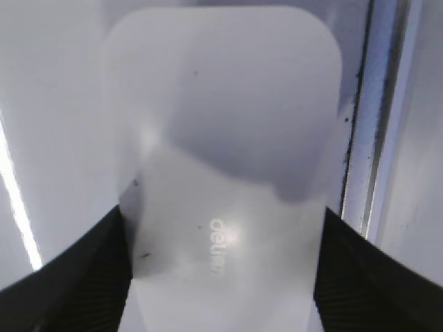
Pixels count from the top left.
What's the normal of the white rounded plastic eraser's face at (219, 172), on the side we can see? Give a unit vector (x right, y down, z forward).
x=-0.05, y=0.42, z=-0.91

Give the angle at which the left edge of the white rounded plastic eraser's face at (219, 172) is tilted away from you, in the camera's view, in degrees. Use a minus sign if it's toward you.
4

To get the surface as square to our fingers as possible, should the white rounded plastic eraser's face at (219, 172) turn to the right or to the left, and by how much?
Turn it right by 4 degrees.

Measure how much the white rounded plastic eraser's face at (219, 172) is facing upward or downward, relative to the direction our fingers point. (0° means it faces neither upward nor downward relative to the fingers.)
Up by 2 degrees.

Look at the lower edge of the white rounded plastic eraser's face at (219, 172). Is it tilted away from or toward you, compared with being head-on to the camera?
Away.

